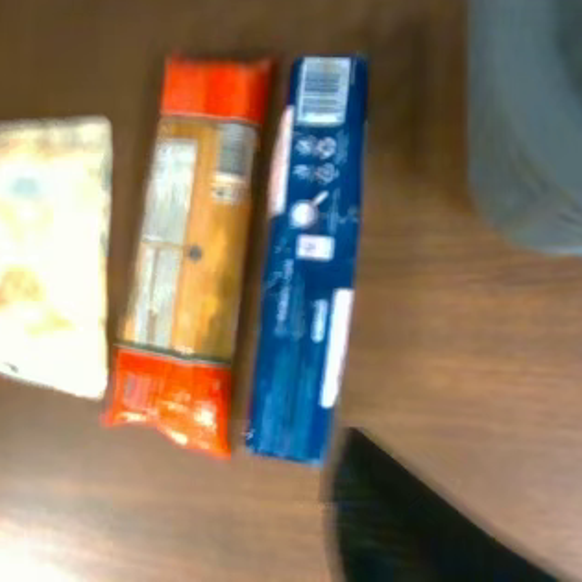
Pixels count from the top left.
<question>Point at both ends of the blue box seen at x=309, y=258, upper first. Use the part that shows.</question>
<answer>x=328, y=56 and x=289, y=459</answer>
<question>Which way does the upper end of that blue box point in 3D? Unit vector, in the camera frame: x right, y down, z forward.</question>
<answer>x=0.10, y=-0.99, z=0.10</answer>
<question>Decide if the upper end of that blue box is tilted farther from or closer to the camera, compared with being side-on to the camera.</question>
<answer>farther</answer>
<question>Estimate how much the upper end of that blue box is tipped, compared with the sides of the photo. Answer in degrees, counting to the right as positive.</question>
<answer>5</answer>
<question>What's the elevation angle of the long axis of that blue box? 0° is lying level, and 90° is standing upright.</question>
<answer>1 degree</answer>
